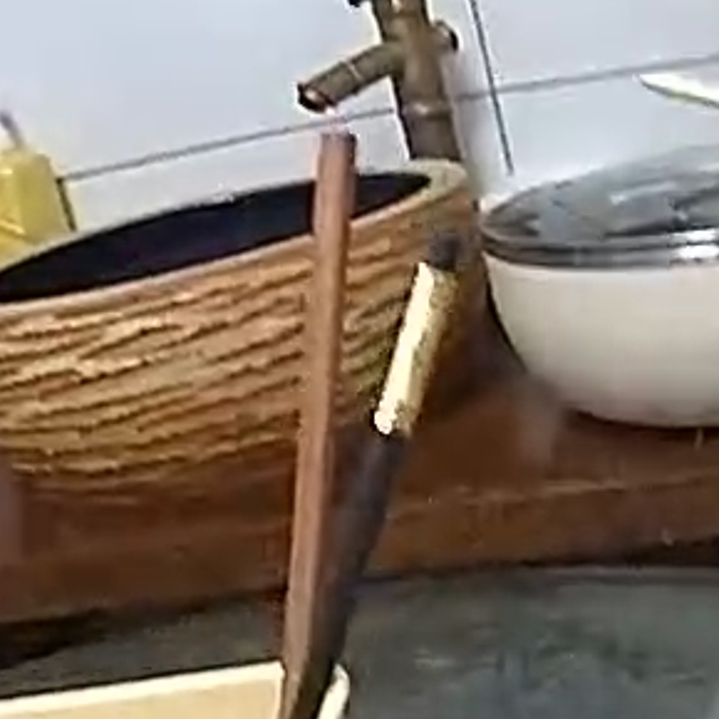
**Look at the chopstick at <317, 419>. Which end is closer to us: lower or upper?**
Lower.

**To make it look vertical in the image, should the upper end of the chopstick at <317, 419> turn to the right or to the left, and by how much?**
Turn it 5 deg left.

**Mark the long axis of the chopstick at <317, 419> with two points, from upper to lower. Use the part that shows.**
<338, 127> and <292, 711>

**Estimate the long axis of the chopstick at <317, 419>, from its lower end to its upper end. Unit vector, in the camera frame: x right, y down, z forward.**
x=0.08, y=-0.98, z=0.20

